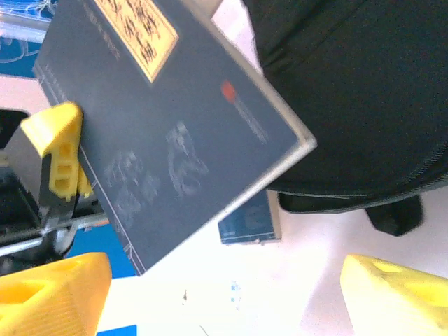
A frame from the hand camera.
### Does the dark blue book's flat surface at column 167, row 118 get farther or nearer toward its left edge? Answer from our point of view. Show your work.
Normal (right, down, forward): (-0.58, 0.10, -0.81)
Result: farther

